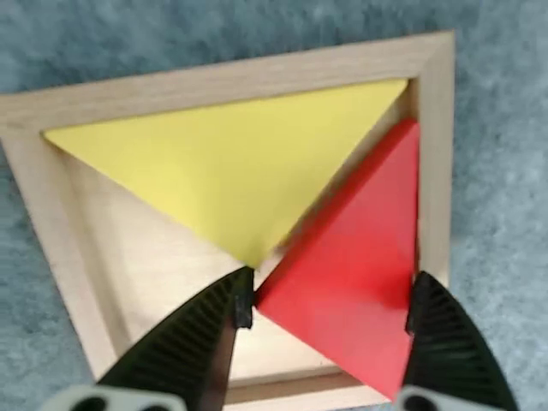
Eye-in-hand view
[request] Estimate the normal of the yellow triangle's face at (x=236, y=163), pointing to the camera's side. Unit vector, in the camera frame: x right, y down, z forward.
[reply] x=0.04, y=0.31, z=-0.95
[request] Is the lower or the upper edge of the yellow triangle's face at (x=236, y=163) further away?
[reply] Lower
